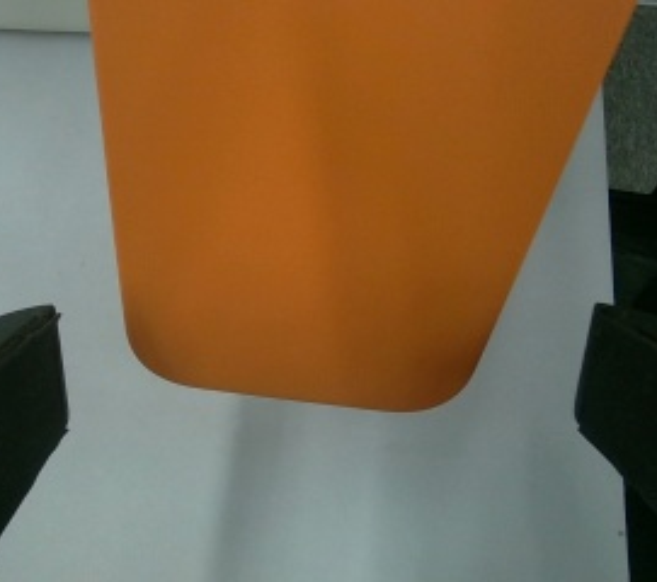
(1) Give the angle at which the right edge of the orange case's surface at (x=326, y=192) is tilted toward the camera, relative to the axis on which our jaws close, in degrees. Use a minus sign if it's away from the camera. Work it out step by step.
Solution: Normal (right, down, forward): x=0.00, y=0.59, z=-0.81
Line between the fingertips: x=0.99, y=0.00, z=0.12
Result: 6
